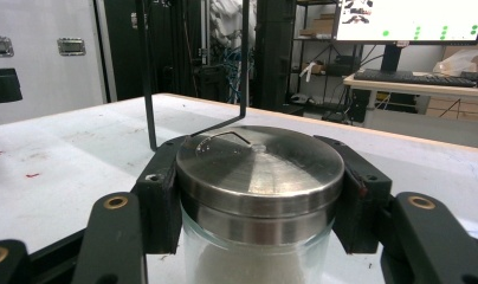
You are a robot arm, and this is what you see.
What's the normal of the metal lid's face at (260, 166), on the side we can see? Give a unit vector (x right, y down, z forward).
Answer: [0.03, -0.91, -0.42]
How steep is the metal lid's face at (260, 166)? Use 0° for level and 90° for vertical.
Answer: 3°
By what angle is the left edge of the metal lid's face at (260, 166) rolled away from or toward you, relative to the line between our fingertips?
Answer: 0°
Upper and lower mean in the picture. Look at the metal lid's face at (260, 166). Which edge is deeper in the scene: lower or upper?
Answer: upper
